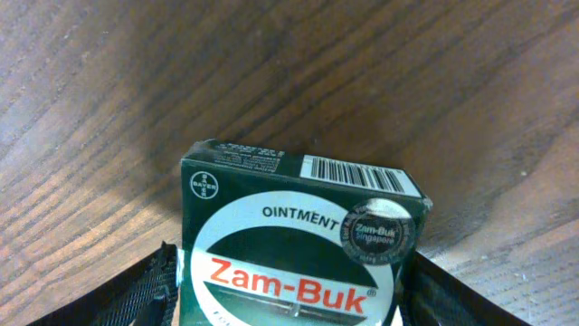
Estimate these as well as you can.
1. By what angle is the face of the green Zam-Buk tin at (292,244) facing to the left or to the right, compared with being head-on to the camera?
Left by 8 degrees
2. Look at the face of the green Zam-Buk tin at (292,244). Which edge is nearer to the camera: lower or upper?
Upper
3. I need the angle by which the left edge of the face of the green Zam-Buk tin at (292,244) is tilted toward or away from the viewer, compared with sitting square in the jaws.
Away by 8 degrees
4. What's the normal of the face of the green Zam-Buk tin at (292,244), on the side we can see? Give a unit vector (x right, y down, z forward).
[-0.14, 0.26, -0.96]
